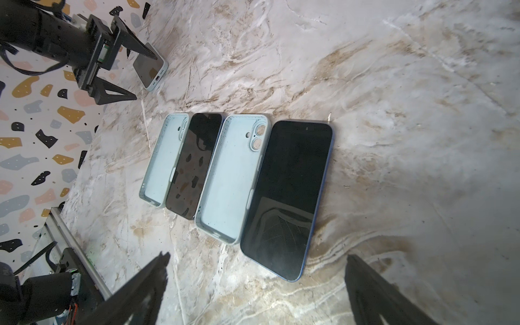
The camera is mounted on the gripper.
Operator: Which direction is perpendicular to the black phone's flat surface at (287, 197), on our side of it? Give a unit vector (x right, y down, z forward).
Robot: x=-0.48, y=-0.25, z=-0.84
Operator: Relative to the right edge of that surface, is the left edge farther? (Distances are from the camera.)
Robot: yes
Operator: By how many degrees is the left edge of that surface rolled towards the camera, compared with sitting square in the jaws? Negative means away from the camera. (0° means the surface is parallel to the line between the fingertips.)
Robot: -30
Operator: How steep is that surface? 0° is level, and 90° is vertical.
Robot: 2 deg
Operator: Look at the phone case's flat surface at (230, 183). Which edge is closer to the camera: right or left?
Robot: the right edge
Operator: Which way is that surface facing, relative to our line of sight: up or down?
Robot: up
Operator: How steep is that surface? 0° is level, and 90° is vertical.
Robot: 1 deg
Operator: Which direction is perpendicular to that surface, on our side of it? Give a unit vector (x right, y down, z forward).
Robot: x=-0.47, y=-0.27, z=-0.84
